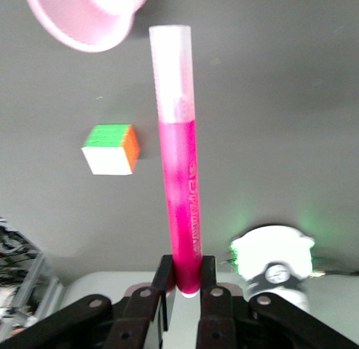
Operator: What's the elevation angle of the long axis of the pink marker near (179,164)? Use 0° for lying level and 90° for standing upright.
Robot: 26°
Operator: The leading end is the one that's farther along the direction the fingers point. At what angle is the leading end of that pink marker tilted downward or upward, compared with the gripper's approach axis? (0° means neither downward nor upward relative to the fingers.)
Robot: Down by 74°
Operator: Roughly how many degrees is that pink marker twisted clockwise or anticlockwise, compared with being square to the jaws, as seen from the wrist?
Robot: Anticlockwise by 1°
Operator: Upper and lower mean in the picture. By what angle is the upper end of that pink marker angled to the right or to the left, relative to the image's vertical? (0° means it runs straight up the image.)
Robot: Left by 4°
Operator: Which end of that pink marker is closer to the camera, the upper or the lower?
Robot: Upper
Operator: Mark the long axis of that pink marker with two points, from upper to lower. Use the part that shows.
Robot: (170,26) and (188,296)
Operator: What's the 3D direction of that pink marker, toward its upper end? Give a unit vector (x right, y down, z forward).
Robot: x=-0.06, y=-0.94, z=-0.34
